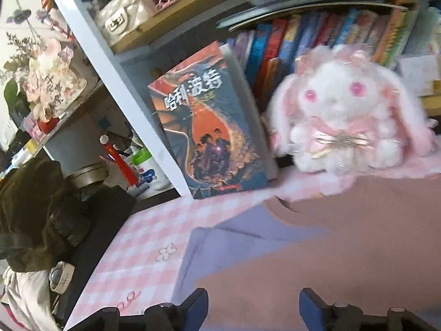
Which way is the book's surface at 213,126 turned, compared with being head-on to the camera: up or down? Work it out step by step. Normal (right, down, forward): [-0.56, 0.34, -0.76]
Result: down
